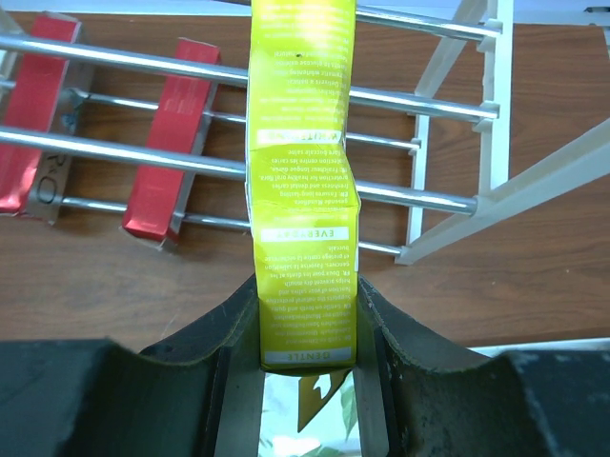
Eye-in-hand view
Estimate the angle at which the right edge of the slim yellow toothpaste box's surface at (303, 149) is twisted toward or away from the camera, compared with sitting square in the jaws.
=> 2° away from the camera
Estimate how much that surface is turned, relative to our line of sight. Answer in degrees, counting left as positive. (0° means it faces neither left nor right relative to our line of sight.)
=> -1
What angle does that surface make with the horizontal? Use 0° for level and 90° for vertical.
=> 16°
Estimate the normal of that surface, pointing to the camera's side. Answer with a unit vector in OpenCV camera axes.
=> [0.02, 0.04, -1.00]
